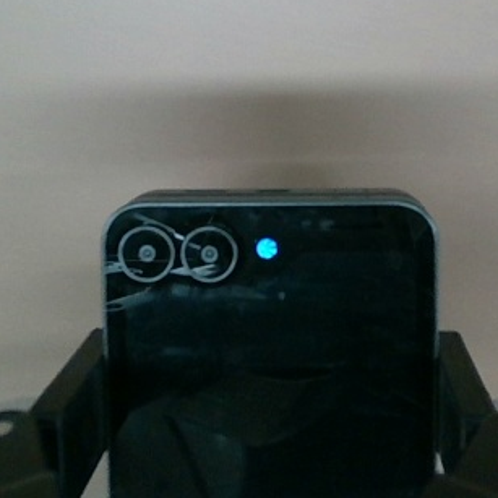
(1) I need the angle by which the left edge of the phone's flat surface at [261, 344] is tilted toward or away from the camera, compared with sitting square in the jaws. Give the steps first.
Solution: Normal (right, down, forward): [-0.10, 0.20, -0.97]
Line between the fingertips: [0.99, -0.01, -0.11]
Result: 0 deg.
